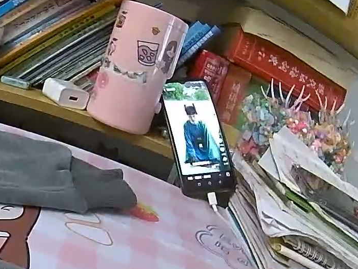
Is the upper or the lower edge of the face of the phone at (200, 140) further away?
upper
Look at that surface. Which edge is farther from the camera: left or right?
right
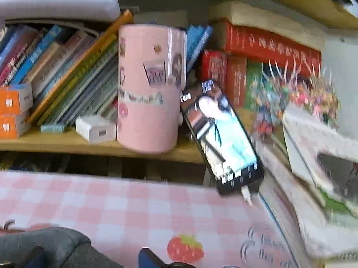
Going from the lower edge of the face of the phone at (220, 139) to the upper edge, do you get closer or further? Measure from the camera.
further
